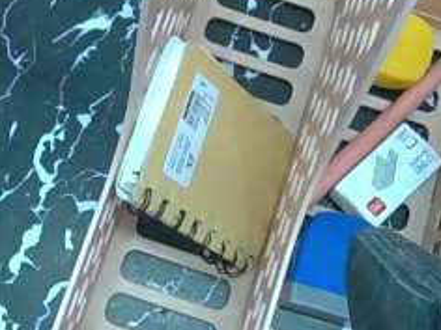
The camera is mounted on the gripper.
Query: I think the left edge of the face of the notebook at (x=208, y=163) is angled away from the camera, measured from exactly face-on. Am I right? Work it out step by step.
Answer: Normal (right, down, forward): (0.78, 0.06, -0.63)
Result: No
